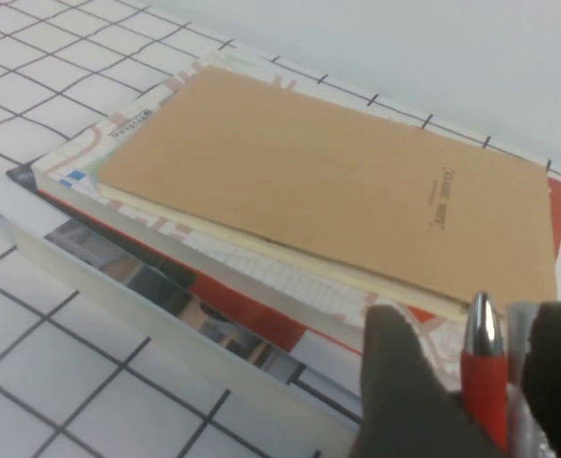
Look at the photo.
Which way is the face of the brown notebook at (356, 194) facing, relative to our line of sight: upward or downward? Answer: Up
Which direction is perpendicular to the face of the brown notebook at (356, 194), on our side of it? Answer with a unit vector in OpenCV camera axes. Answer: x=0.16, y=-0.75, z=-0.64
